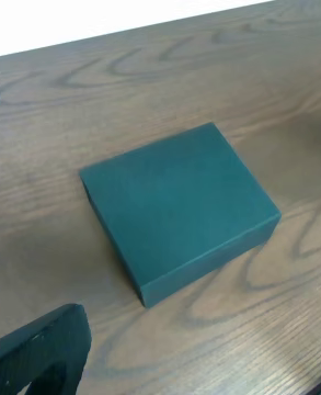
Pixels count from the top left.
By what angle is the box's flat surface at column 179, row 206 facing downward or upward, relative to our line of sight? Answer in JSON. {"direction": "up", "degrees": 29}
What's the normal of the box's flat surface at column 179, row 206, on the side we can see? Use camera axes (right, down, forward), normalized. (-0.01, -0.51, -0.86)
